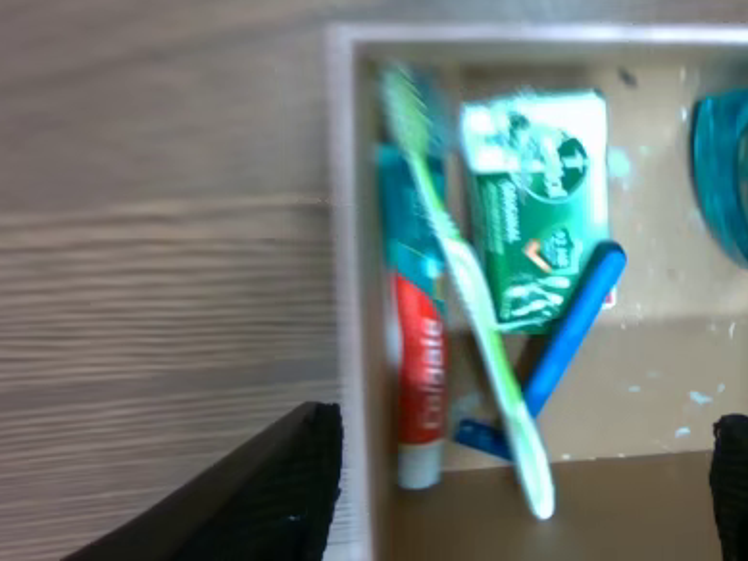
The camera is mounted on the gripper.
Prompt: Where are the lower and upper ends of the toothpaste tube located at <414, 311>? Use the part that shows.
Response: <427, 487> and <403, 145>

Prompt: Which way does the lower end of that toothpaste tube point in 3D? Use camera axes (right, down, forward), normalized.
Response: (0.09, 0.94, 0.33)

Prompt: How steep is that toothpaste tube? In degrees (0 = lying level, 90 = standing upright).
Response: 4°

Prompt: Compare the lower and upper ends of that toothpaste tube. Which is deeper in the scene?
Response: Lower

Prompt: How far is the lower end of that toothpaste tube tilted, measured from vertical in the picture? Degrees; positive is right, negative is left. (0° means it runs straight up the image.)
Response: 4

